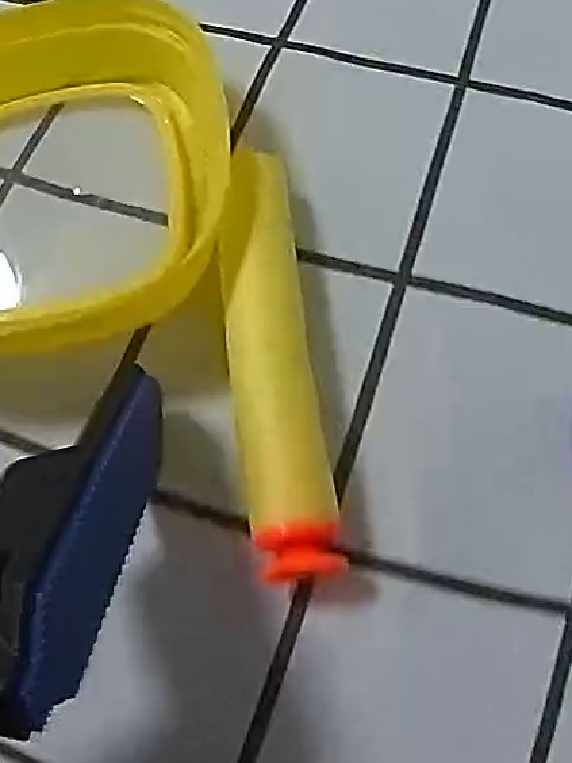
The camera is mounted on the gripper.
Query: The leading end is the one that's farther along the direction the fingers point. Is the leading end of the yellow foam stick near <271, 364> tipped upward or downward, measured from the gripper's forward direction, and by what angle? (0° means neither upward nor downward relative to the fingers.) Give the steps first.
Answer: Ends: upper <249, 148>; lower <297, 579>
Axis, lower to upper (right, down, forward): x=-0.11, y=-0.93, z=0.35
Fingers: x=0.09, y=-0.46, z=0.88
Result: Upward by 42°
